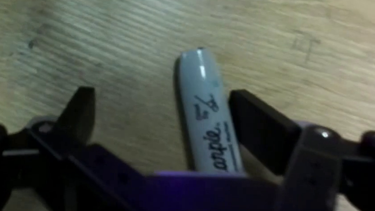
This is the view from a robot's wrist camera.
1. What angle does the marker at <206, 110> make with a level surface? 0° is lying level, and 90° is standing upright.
1 degree
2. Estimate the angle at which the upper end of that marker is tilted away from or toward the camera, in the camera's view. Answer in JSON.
{"direction": "away", "degrees": 1}
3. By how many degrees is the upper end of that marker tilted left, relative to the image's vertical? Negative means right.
13
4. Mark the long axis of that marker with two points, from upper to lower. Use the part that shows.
<192, 49> and <221, 175>
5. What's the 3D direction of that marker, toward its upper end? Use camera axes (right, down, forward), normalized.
[-0.19, -0.98, 0.03]
